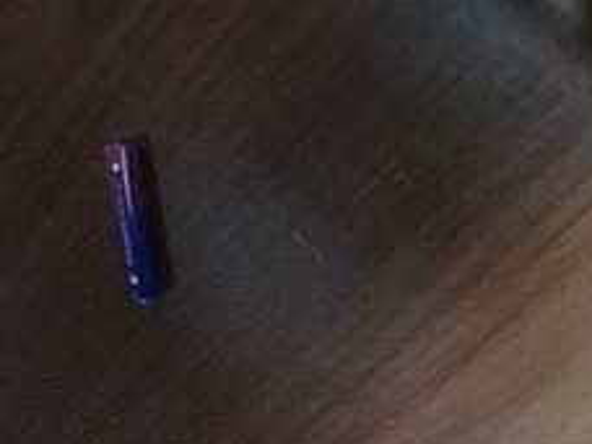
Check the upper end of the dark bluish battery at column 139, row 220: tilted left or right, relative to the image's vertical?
left

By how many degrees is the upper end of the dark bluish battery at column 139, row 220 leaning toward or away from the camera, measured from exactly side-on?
5° toward the camera

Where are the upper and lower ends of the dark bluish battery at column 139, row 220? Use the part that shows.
column 125, row 139 and column 157, row 302

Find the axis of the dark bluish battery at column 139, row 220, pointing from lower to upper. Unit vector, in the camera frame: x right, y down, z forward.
(-0.18, -0.98, -0.10)

